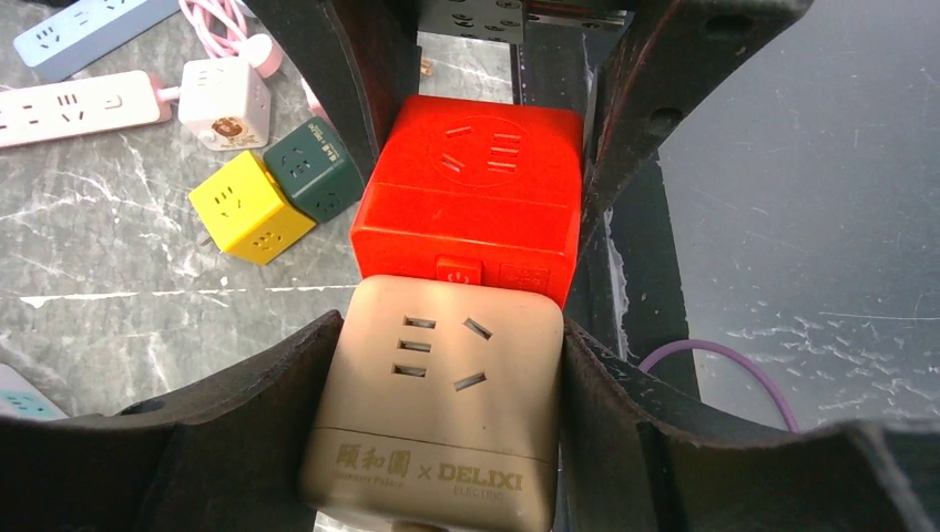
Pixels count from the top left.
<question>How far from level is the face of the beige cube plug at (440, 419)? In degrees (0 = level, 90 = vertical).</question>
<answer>14°</answer>
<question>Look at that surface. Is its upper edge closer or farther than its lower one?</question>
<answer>farther</answer>
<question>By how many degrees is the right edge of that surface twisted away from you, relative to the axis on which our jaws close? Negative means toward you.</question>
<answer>0</answer>
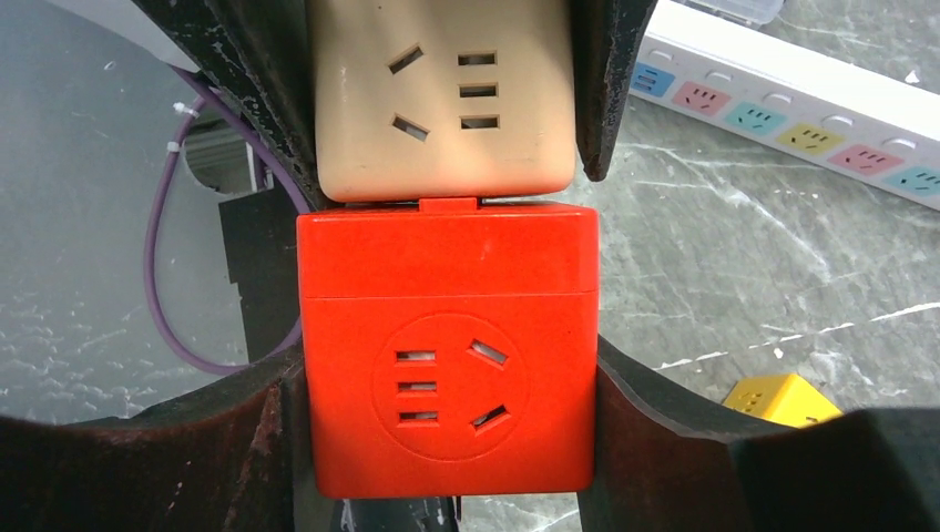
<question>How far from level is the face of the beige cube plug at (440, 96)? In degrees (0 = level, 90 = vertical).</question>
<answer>17°</answer>
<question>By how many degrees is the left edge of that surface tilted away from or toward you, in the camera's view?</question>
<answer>4° away</answer>
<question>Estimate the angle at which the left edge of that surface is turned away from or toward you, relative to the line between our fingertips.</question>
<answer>1° toward</answer>
